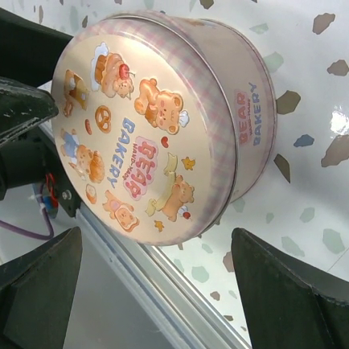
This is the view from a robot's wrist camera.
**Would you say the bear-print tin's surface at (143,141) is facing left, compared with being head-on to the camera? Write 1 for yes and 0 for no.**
1

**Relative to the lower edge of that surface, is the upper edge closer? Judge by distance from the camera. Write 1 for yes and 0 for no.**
1

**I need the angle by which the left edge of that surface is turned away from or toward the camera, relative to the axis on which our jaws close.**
Away by 35°.

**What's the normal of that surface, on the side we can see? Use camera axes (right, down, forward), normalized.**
[-0.55, 0.36, -0.75]

